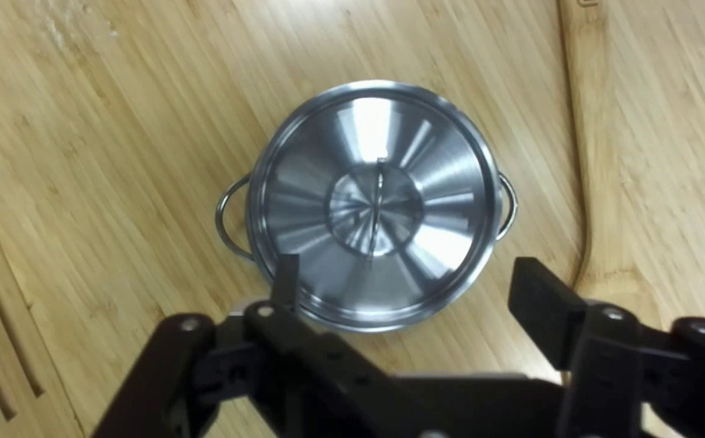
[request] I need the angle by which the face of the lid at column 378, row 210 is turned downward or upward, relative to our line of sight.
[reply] 5 degrees downward.
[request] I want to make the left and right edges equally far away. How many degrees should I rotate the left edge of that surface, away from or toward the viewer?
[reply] Turn it 6 degrees away from the viewer.
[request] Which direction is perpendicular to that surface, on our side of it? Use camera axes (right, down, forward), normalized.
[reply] (0.04, 0.11, -0.99)
